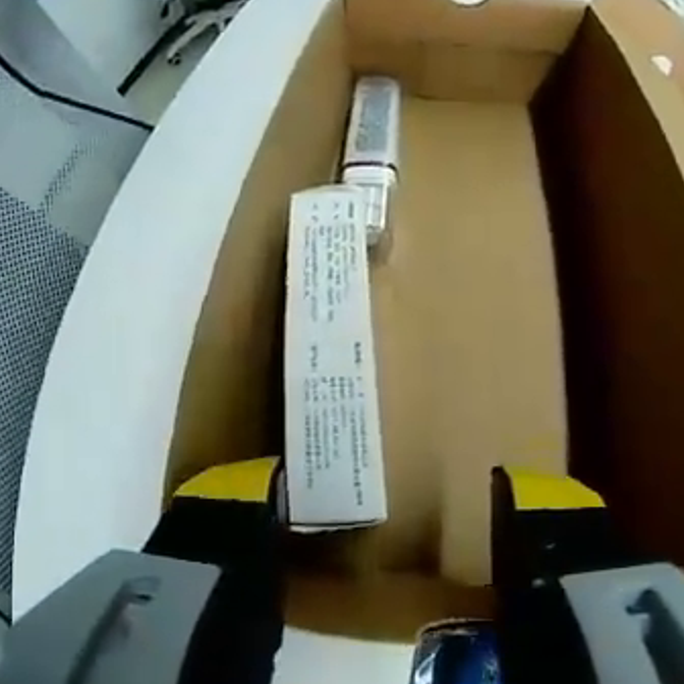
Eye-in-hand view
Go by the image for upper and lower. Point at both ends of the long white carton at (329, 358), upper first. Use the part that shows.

(327, 186) and (338, 529)

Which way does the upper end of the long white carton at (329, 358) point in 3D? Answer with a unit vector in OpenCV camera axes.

(-0.04, -0.91, 0.41)

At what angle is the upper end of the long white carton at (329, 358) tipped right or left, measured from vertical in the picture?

2° left.

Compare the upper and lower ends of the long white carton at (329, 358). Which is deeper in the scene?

Upper.

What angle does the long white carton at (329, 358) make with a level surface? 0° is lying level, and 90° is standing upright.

3°.

